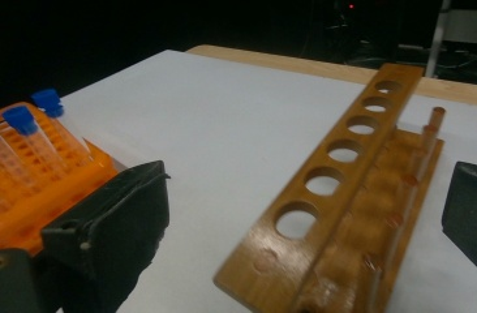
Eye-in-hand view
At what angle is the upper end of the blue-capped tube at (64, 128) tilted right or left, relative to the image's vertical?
32 deg left.
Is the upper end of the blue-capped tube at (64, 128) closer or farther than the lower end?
Closer.
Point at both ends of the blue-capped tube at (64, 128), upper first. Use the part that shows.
(40, 90) and (86, 163)
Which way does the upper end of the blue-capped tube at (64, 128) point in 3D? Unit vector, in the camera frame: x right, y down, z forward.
x=-0.03, y=-0.69, z=-0.73
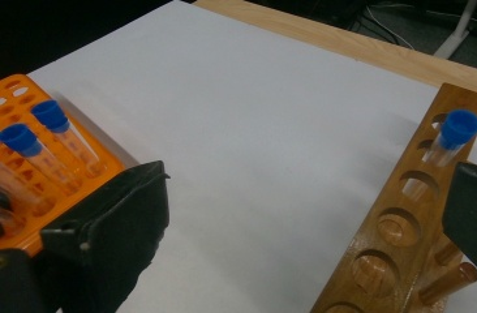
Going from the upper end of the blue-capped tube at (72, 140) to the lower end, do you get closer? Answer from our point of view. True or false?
False.
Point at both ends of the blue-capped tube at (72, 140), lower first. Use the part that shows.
(102, 172) and (39, 104)
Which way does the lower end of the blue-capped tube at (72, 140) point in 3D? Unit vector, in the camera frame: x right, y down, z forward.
x=0.02, y=0.52, z=0.85
